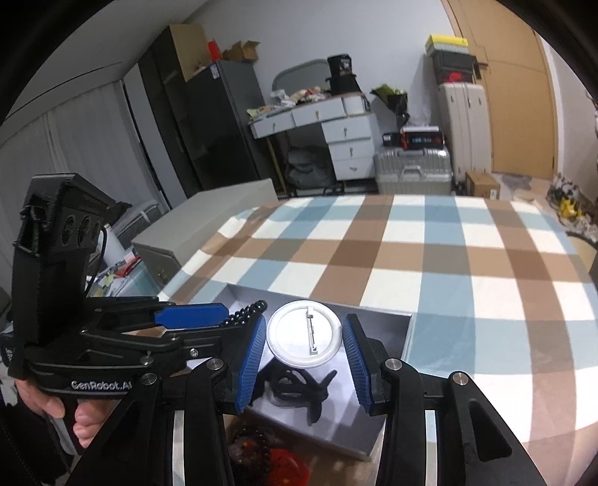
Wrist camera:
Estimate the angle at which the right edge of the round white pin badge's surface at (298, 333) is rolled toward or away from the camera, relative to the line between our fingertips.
0 deg
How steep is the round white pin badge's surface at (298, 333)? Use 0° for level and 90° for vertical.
23 deg
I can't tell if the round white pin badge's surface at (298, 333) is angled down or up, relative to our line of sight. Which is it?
Up
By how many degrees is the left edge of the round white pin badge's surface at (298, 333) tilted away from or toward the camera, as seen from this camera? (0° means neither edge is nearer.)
2 deg away
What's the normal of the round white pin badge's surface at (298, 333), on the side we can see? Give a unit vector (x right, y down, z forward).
[-0.02, -0.67, -0.74]
